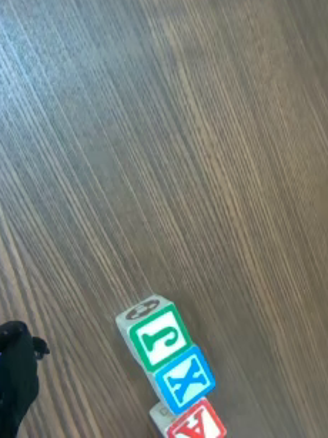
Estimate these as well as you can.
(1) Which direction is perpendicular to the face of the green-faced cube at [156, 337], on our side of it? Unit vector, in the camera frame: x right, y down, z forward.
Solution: x=0.30, y=0.01, z=-0.95
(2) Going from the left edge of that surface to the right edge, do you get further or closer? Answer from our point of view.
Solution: further
